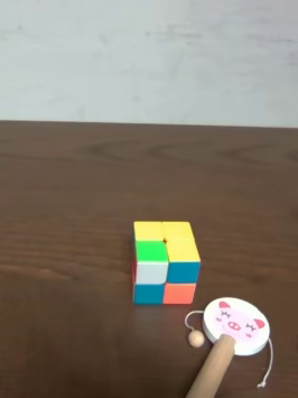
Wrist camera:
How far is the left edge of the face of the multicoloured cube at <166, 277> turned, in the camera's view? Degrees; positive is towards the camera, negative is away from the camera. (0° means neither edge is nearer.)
7
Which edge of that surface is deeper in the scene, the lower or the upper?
the lower edge
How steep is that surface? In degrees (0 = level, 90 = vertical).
90°
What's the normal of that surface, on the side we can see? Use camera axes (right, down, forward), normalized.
(0.05, 0.58, -0.81)
